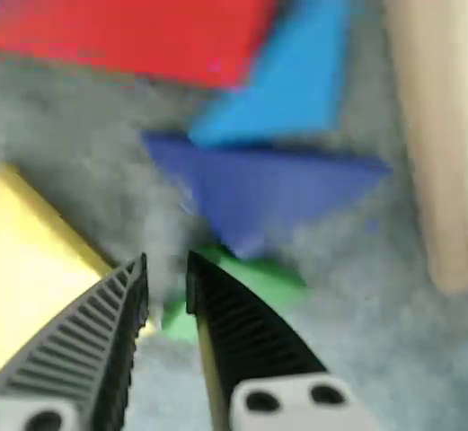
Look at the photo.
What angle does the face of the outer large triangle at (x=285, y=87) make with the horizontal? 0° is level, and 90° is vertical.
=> 3°
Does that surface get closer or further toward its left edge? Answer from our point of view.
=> closer
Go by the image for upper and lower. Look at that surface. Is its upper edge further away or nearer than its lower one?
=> nearer
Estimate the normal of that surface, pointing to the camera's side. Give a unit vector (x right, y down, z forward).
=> [0.16, 0.52, -0.84]
